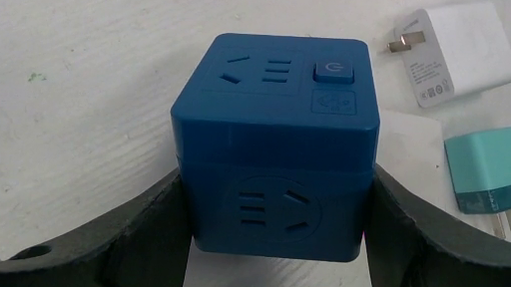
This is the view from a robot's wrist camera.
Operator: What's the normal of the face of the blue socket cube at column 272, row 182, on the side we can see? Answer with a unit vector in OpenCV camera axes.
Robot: (-0.17, 0.59, -0.79)
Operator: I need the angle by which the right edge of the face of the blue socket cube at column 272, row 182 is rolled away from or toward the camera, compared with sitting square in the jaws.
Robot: 5 degrees toward the camera.
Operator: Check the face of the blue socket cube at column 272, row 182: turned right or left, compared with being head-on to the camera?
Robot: Left.
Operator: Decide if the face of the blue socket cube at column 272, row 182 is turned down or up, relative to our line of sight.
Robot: Down.
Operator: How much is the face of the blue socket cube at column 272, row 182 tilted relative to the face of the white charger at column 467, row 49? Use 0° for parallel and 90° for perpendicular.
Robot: 51 degrees.
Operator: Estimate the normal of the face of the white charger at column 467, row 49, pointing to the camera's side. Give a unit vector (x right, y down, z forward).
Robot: (0.25, -0.15, -0.96)
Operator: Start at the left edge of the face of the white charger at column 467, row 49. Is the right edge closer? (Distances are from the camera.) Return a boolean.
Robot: False
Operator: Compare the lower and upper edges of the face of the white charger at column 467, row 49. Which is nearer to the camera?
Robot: The lower edge.
